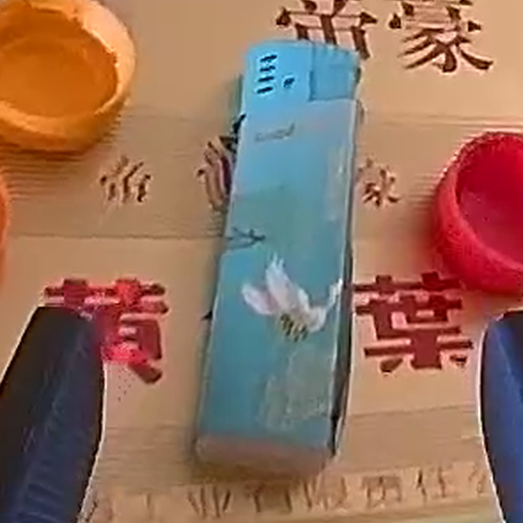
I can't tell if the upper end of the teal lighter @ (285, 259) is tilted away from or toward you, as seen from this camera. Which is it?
away

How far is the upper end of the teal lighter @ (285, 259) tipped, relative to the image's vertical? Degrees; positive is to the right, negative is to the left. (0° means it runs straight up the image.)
5

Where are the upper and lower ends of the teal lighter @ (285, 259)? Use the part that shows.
(304, 42) and (266, 476)

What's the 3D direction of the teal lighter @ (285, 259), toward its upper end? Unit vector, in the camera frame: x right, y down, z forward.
x=0.09, y=-0.88, z=0.47

